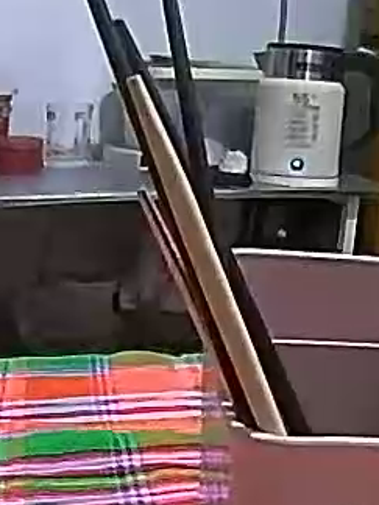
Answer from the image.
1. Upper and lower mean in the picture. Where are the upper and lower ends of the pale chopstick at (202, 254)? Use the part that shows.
(130, 76) and (273, 435)
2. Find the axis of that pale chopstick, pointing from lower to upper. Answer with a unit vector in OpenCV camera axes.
x=-0.36, y=-0.89, z=-0.28
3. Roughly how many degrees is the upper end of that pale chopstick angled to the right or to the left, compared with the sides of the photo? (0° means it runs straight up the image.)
22° left.
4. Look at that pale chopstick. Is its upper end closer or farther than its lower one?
Closer.
